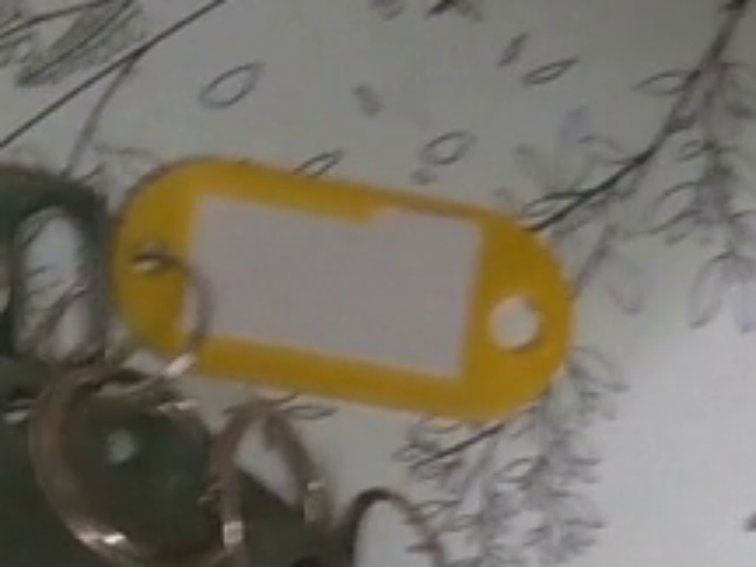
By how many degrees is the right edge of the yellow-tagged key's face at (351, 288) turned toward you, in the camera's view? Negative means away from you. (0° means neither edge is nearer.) -7
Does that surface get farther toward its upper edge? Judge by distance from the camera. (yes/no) yes
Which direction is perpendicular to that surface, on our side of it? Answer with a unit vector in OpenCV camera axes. [0.14, -0.18, -0.97]
